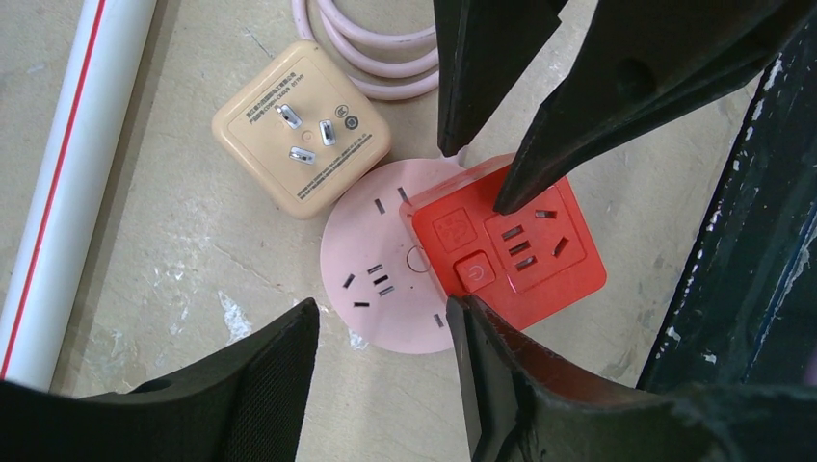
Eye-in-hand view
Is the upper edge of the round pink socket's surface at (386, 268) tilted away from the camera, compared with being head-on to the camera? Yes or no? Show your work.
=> Normal (right, down, forward): x=0.10, y=0.12, z=-0.99
Result: No.
